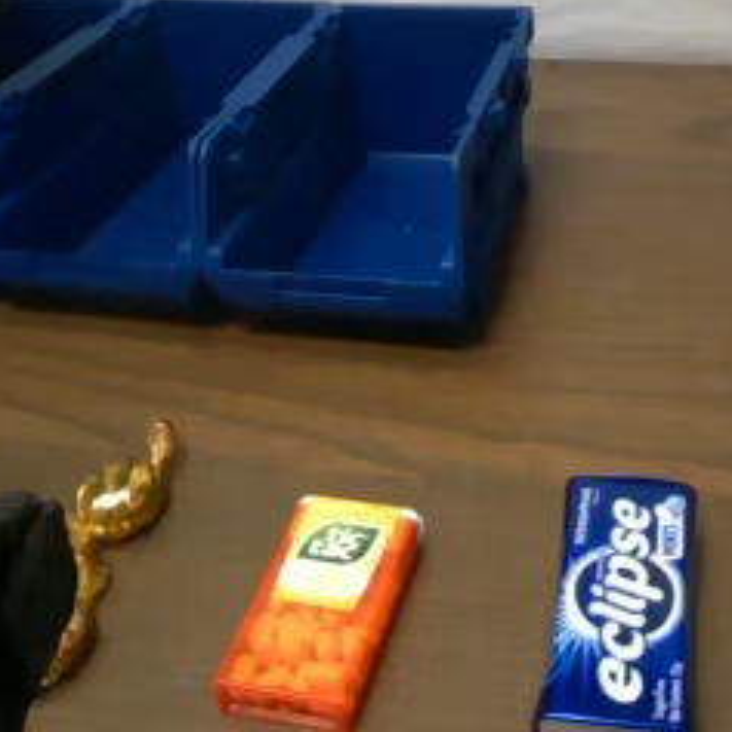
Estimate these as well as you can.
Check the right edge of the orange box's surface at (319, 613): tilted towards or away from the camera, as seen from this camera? Towards the camera
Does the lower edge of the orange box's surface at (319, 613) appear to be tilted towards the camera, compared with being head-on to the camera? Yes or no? Yes
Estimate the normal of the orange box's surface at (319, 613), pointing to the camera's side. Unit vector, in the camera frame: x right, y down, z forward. [-0.13, -0.75, -0.64]
